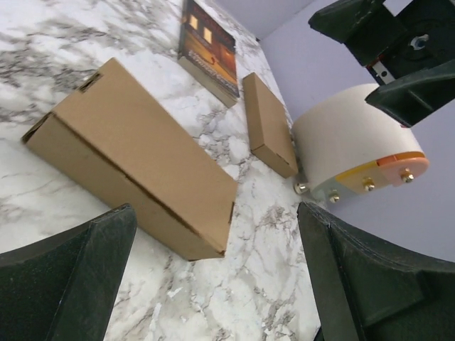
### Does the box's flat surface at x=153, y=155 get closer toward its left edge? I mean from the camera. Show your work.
Normal (right, down, forward): x=0.77, y=-0.36, z=-0.52
Result: yes

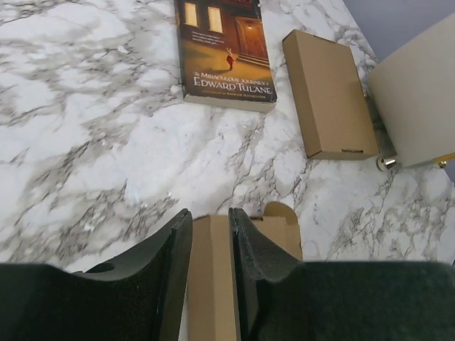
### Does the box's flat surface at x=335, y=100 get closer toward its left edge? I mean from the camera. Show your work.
Normal (right, down, forward): x=0.47, y=-0.28, z=-0.84
Result: yes

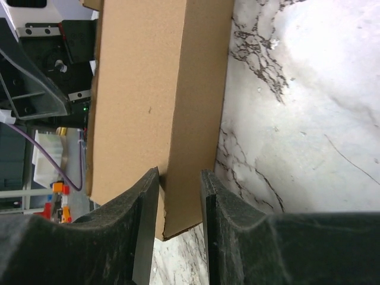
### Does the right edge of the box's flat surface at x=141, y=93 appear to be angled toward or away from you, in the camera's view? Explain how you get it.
Normal (right, down, forward): x=-0.64, y=0.01, z=-0.77
Result: toward me

